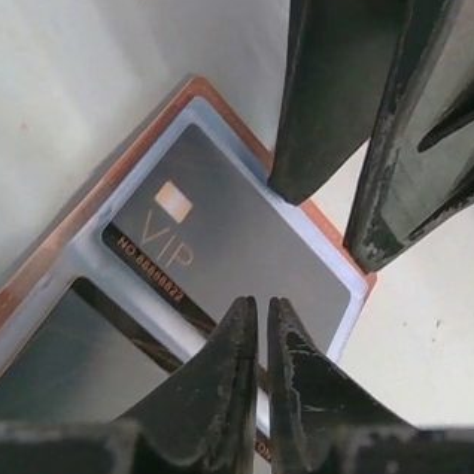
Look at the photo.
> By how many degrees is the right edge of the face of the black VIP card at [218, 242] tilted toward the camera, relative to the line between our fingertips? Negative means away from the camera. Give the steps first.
Normal (right, down, forward): [0.62, -0.25, -0.74]
Line between the fingertips: [1.00, -0.01, -0.05]
Result: -41
